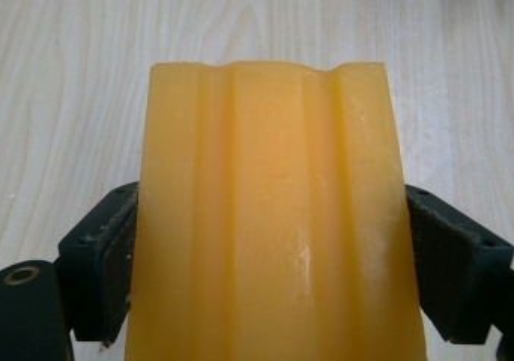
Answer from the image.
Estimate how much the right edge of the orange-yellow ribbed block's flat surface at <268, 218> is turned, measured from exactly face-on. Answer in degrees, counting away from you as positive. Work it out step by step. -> Normal (right, down, forward): (0.05, -0.24, -0.97)
Result: 5
